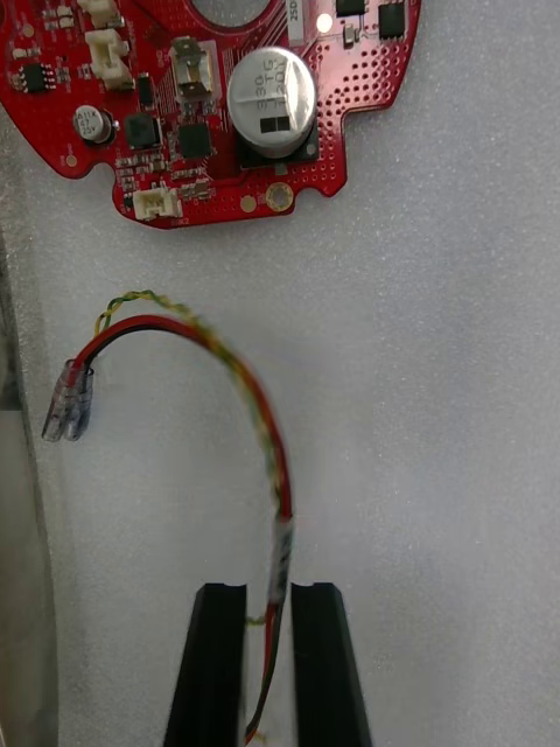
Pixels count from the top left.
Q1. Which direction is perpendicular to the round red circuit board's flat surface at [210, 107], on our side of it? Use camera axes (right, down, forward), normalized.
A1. x=-0.01, y=0.29, z=-0.96

